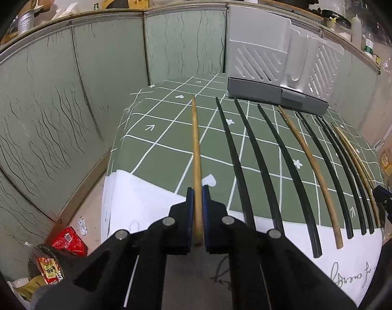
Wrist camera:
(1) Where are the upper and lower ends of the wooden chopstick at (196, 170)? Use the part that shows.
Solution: (194, 95) and (199, 246)
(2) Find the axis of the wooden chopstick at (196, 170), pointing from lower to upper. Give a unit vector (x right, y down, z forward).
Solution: x=-0.02, y=-0.70, z=0.71
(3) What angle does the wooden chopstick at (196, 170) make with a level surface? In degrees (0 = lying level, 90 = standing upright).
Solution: 2 deg
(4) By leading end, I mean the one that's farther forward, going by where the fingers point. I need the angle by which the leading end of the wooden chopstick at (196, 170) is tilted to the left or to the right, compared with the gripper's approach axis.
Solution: 1 deg left
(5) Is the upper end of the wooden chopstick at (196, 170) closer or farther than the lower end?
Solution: Farther
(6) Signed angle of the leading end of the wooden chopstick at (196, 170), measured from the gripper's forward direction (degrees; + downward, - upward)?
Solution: -30
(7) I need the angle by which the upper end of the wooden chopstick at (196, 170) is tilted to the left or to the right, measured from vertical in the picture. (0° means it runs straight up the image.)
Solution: 2 deg left
